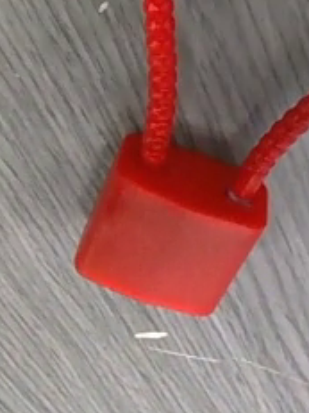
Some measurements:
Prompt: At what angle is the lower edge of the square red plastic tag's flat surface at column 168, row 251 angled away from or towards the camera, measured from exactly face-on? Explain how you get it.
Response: Normal (right, down, forward): [-0.05, 0.63, -0.78]
Result: 42 deg away from the camera

